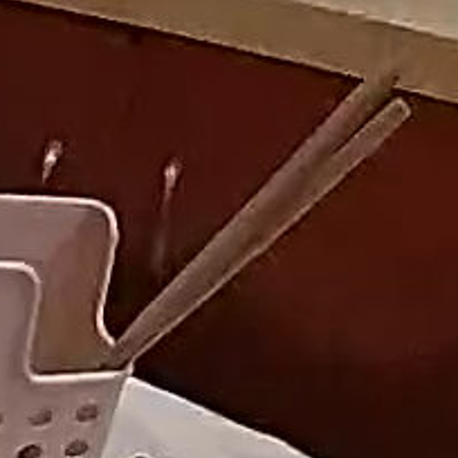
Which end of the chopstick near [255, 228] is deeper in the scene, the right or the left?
The left end.
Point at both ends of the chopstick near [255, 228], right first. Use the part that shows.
[398, 86] and [107, 366]
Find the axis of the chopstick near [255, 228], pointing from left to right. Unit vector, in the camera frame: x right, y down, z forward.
x=0.71, y=-0.66, z=-0.24
